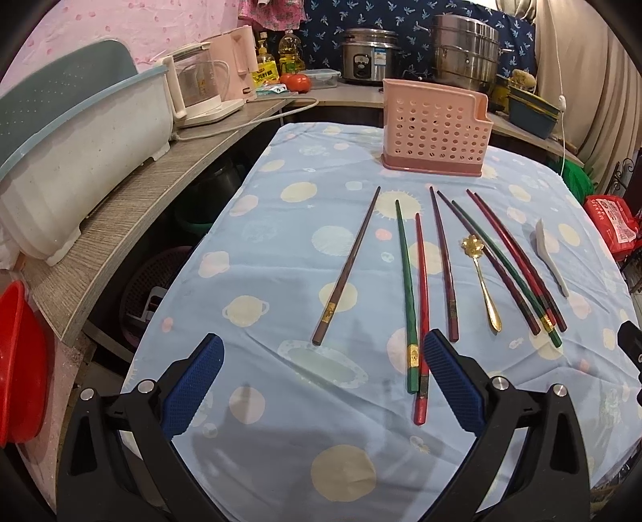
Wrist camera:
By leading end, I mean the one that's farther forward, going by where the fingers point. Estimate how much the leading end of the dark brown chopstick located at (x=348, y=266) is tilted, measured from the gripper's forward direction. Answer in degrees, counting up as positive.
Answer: 35
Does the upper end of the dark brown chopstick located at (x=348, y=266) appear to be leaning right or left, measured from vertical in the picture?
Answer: right
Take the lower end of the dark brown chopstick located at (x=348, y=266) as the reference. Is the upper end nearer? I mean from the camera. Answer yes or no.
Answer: no
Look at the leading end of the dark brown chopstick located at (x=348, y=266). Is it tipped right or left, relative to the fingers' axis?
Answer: right
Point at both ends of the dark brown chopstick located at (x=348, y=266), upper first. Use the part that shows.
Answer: (x=379, y=186) and (x=314, y=345)
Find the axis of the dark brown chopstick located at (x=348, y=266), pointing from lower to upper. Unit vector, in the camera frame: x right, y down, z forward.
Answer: x=0.36, y=-0.72, z=0.59
